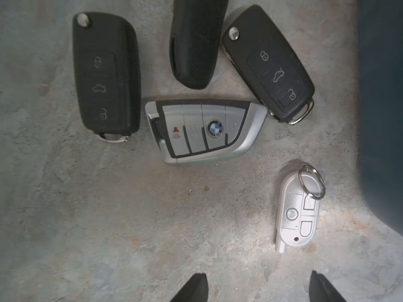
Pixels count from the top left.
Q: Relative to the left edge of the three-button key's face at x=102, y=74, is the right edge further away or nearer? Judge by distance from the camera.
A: Nearer.
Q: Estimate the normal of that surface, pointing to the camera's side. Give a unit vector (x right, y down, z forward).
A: x=-0.32, y=0.08, z=-0.95
